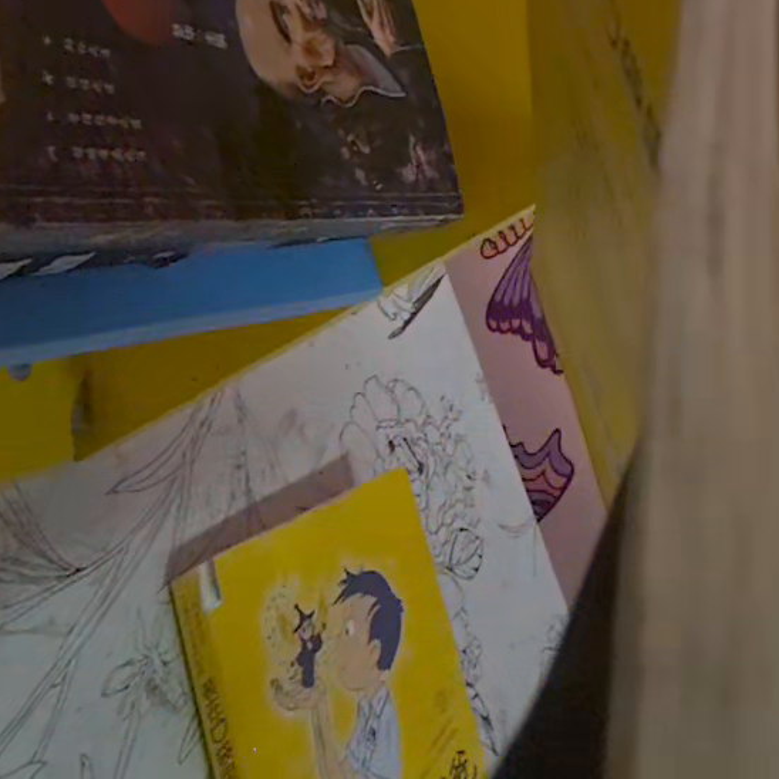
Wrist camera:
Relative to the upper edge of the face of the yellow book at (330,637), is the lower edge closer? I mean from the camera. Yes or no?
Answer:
Yes.
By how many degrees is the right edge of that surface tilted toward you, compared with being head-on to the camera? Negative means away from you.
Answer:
-50
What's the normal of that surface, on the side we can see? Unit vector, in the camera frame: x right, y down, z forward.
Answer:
[0.77, -0.34, -0.54]
